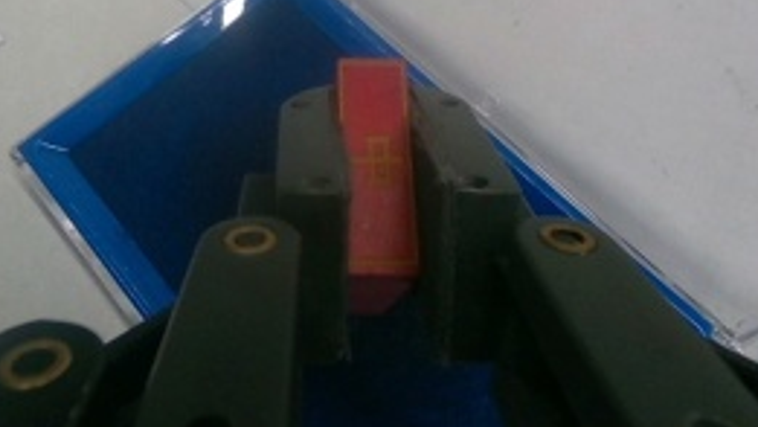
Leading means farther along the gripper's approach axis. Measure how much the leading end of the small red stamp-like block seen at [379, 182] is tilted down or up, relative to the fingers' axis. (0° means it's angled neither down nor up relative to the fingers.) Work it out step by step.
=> Ends: upper [371, 58]; lower [387, 312]
Axis, lower to upper (right, down, forward): x=-0.05, y=-0.93, z=0.35
Fingers: x=-0.10, y=-0.46, z=0.88
Result: Up by 41 deg
